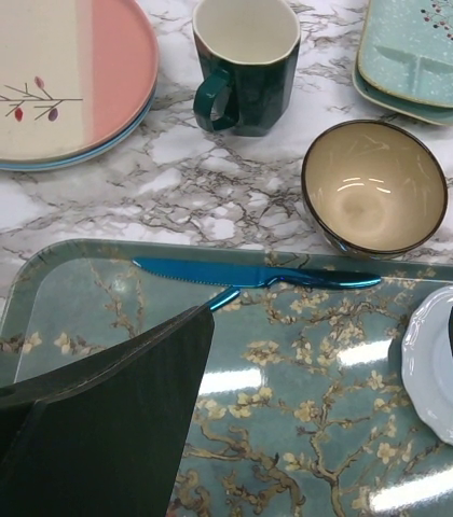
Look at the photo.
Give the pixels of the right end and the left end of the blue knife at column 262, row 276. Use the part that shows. column 380, row 282 and column 131, row 268
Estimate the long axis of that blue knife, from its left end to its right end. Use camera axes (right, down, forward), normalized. x=0.99, y=0.06, z=-0.09
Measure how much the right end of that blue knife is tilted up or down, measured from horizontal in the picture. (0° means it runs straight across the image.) down by 3°
